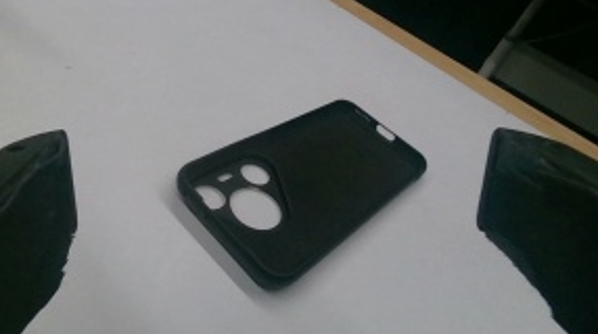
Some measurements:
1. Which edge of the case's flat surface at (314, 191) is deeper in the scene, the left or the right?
right
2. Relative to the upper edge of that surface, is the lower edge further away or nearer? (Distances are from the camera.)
nearer
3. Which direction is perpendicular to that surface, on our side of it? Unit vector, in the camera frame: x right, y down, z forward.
(0.35, -0.69, -0.63)
